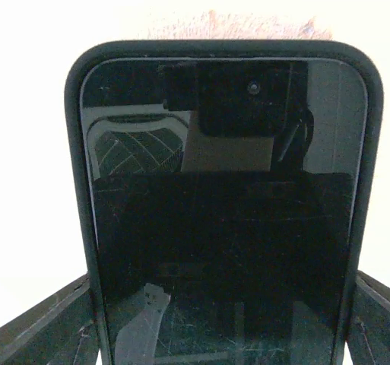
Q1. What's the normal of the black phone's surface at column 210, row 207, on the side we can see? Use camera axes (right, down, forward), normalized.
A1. x=-0.10, y=0.26, z=-0.96

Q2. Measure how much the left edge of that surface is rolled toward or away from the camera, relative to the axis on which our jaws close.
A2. Away from the camera by 1 deg.

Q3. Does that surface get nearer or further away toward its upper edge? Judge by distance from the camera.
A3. Nearer.

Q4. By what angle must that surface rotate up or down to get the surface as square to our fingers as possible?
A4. Turn it down by 11 deg.

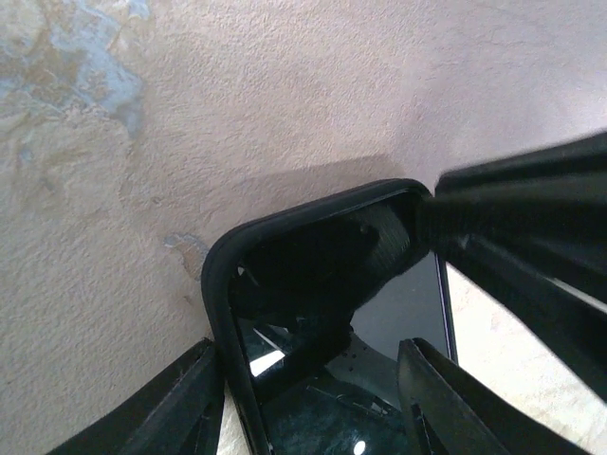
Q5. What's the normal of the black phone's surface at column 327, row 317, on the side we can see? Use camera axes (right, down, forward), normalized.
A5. x=0.50, y=0.15, z=-0.85

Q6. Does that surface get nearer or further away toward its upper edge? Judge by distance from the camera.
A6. Nearer.

